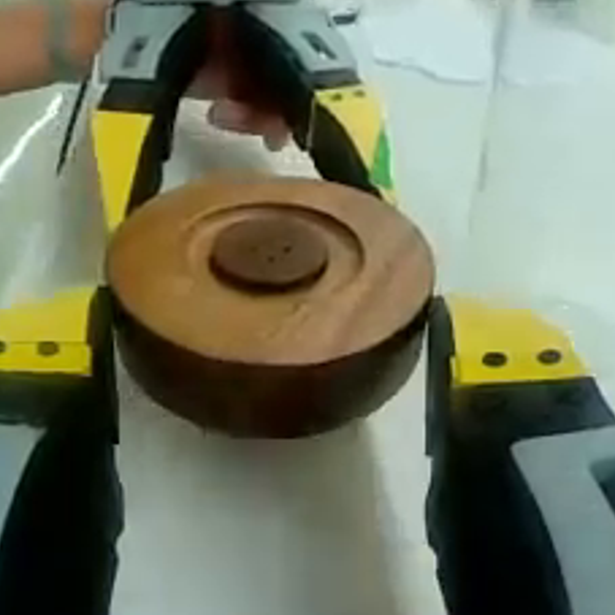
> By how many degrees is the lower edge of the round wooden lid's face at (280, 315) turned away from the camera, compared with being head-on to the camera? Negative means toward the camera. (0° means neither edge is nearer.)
-40
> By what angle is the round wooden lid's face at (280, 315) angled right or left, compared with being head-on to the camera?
3 deg right
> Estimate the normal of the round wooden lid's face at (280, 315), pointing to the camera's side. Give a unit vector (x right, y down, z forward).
[0.06, -0.66, -0.75]
